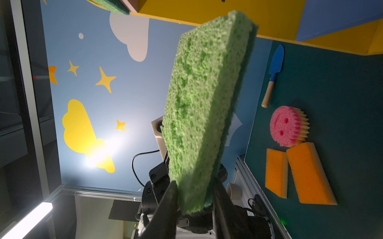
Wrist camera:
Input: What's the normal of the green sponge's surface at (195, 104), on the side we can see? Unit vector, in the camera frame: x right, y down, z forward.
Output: (-0.86, -0.10, -0.51)
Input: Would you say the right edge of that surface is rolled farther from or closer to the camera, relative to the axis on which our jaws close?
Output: closer
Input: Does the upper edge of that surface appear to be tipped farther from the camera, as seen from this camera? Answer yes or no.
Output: yes
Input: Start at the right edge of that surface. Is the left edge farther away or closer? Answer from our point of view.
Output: farther away
